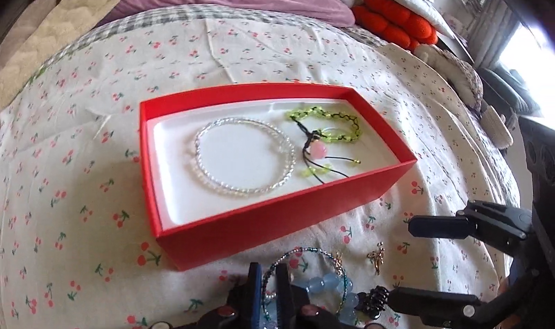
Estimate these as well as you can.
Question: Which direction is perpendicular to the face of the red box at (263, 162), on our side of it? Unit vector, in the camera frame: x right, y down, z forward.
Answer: [0.26, -0.59, -0.76]

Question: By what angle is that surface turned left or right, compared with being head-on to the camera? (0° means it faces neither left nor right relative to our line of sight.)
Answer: right by 15 degrees

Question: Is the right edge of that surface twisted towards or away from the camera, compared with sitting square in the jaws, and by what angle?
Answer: away by 12 degrees

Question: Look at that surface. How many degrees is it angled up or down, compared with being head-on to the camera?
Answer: up by 38 degrees

